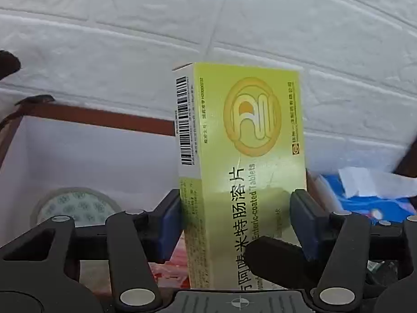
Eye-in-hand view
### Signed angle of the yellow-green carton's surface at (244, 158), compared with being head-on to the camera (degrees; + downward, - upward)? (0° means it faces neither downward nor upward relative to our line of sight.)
4

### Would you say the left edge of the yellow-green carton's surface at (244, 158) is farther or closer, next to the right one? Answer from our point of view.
Closer

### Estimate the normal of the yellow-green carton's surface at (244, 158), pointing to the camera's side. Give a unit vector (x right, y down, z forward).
[0.46, 0.06, -0.89]

